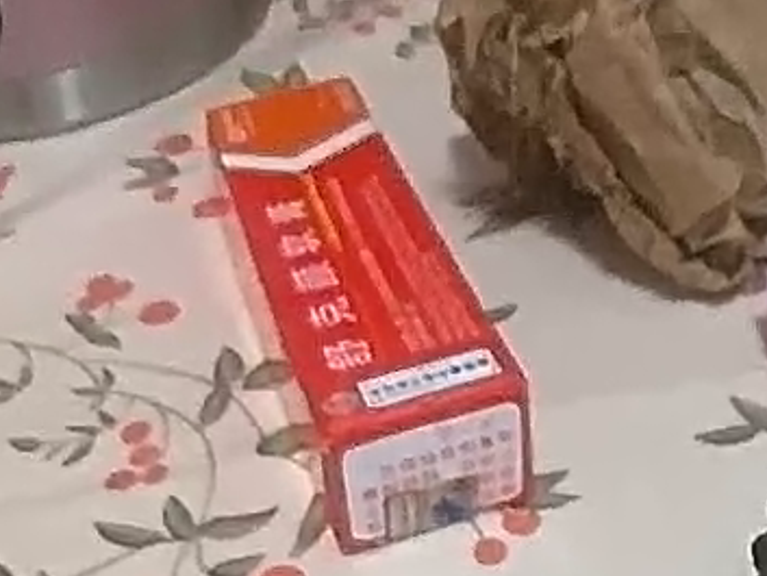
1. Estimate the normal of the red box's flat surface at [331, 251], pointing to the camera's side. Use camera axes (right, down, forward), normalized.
[-0.09, -0.82, -0.57]
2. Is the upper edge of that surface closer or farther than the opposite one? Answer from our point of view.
Farther.
